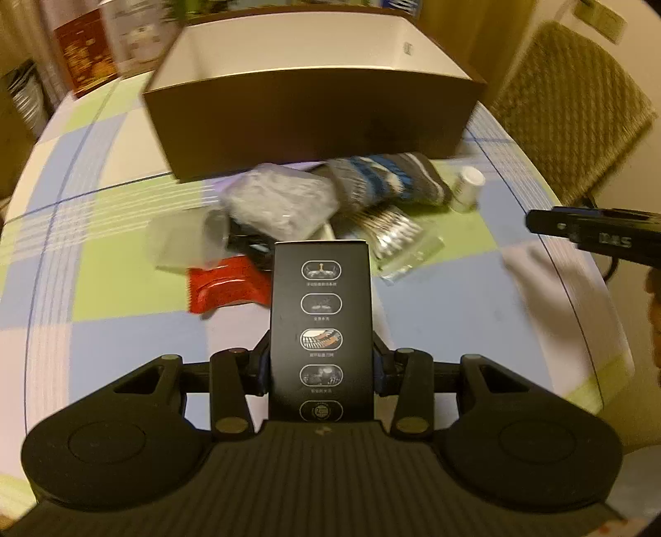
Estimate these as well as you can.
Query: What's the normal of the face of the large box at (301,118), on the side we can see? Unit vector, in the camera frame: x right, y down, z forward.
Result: x=0.18, y=0.89, z=-0.43
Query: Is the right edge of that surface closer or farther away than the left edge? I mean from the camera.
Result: farther away
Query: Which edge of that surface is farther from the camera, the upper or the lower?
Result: the lower edge
